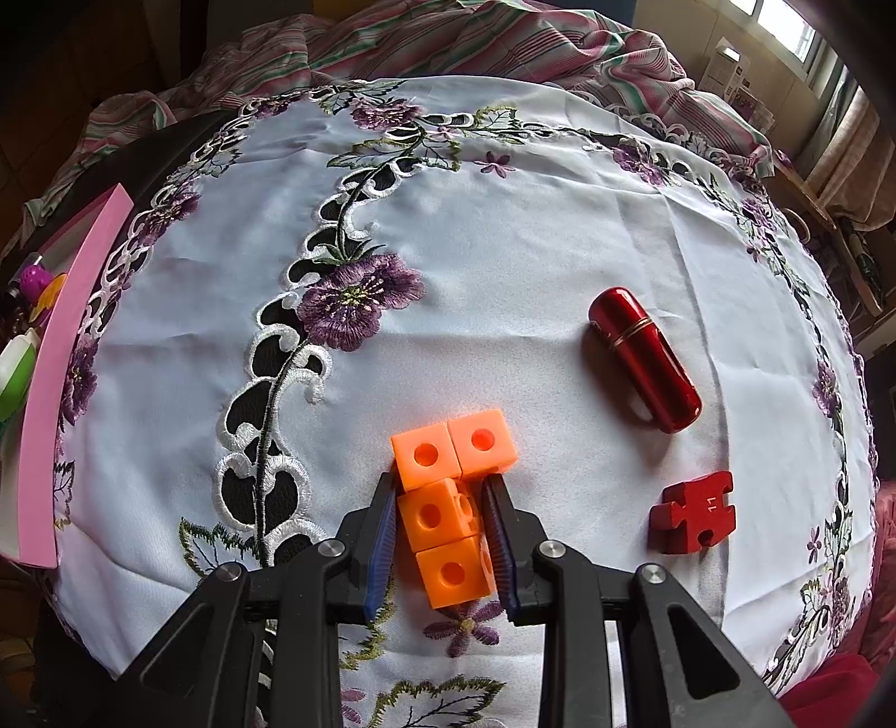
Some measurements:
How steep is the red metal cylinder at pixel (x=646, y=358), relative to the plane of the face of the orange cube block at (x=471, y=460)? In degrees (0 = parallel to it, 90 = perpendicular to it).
0 degrees.
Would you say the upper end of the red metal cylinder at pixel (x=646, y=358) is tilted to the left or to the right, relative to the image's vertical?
Left.
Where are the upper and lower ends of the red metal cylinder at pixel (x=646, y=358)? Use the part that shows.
(x=600, y=294) and (x=688, y=425)
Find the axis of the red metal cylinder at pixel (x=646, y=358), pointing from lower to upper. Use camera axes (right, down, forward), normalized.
(-0.49, -0.80, 0.34)
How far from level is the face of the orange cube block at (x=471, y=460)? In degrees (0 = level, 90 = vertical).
2 degrees.
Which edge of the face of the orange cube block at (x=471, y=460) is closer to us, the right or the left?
Left.
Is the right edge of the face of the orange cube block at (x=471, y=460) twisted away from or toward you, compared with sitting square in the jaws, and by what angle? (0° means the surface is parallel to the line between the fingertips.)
5 degrees away.
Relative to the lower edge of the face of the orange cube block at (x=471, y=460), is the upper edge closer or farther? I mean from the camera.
Farther.
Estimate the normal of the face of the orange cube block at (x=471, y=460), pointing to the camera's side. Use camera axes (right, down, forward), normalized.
(0.11, -0.45, -0.89)
